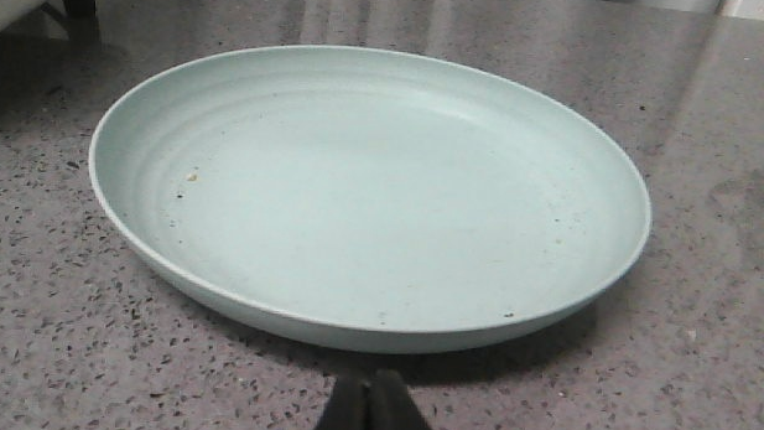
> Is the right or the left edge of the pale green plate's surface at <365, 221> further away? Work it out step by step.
Normal (right, down, forward): x=0.11, y=-0.80, z=-0.58
Result: Right.
